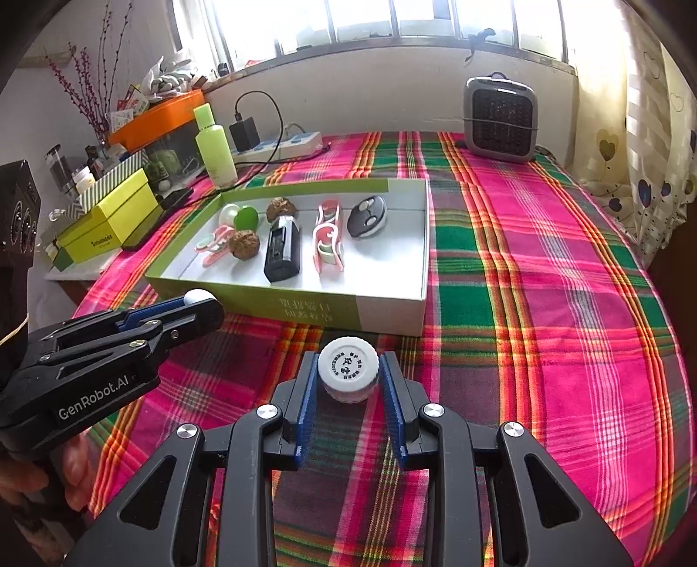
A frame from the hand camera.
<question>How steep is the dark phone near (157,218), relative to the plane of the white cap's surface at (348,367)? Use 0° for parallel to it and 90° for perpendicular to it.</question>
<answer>2°</answer>
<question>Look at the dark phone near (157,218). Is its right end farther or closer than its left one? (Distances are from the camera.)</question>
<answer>Farther</answer>
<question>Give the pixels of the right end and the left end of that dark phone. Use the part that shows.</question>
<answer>(190,187) and (125,251)</answer>
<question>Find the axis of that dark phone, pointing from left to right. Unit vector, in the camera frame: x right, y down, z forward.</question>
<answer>[0.38, -0.74, 0.56]</answer>
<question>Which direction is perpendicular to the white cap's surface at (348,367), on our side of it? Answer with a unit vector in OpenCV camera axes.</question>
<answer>[-0.06, -0.65, -0.76]</answer>
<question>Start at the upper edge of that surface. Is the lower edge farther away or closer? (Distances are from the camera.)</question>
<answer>Closer</answer>
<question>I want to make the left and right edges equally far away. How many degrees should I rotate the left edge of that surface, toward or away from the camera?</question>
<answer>Turn it toward the camera by 4°</answer>
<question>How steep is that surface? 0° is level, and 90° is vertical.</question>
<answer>6°</answer>
